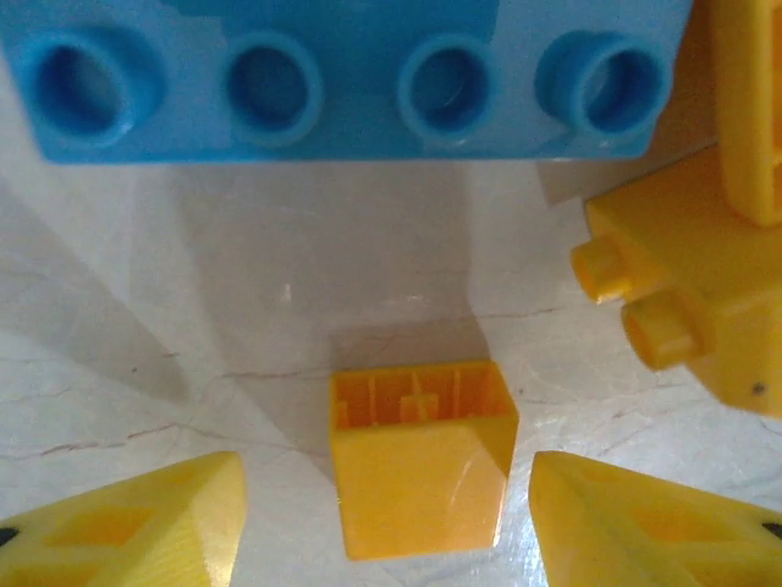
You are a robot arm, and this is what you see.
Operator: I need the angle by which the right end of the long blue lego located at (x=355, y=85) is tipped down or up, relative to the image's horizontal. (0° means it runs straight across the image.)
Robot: 0 degrees
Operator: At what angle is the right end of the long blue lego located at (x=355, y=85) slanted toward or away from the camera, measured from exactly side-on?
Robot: away by 6 degrees
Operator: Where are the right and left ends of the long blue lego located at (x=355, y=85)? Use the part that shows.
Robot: (x=674, y=87) and (x=12, y=85)
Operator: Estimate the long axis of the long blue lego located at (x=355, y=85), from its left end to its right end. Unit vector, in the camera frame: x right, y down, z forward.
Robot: (0.99, -0.05, 0.13)
